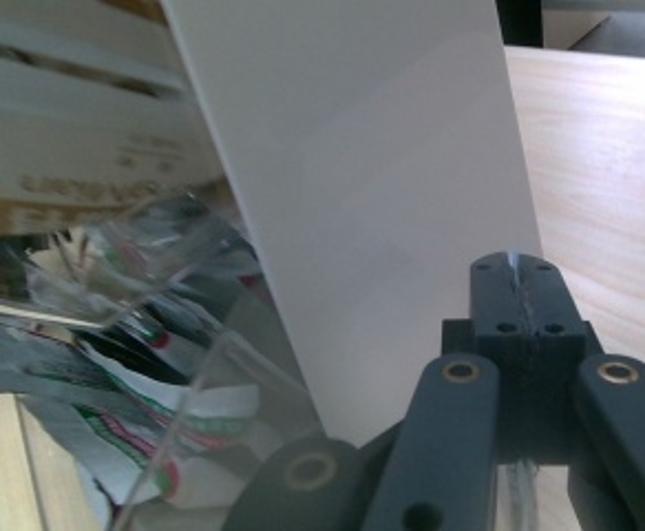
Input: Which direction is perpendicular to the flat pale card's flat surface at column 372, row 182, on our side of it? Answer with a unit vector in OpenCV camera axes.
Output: x=0.50, y=0.34, z=-0.80
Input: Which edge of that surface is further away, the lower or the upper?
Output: The lower edge.
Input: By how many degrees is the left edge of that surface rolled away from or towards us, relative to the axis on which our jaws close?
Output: Towards us by 45°.
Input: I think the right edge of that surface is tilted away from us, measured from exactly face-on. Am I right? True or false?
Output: True.
